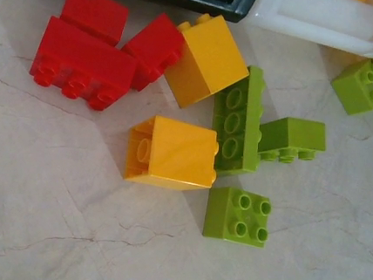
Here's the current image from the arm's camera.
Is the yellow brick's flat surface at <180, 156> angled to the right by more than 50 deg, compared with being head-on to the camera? no
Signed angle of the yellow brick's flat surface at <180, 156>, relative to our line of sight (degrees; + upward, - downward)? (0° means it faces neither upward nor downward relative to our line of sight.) 9
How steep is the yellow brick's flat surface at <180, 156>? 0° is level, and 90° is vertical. 1 deg
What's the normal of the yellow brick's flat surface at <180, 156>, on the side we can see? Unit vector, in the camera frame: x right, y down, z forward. [0.55, -0.17, -0.82]
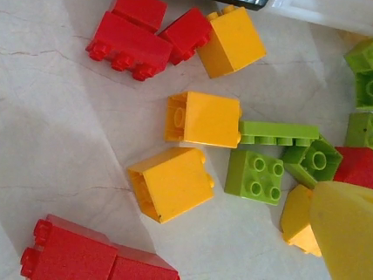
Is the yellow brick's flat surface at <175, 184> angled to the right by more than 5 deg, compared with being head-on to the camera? yes
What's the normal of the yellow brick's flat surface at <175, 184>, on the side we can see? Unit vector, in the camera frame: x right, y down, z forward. [0.44, -0.03, -0.90]
